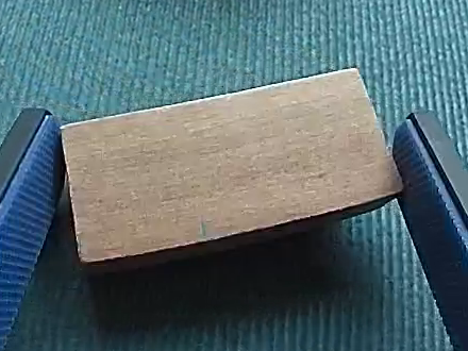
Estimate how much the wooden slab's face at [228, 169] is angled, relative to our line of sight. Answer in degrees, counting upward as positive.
23
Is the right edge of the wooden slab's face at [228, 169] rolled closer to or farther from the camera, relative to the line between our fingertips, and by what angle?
1 deg farther from the camera.
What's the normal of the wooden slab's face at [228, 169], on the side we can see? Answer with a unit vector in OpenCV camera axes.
(0.04, -0.38, -0.92)
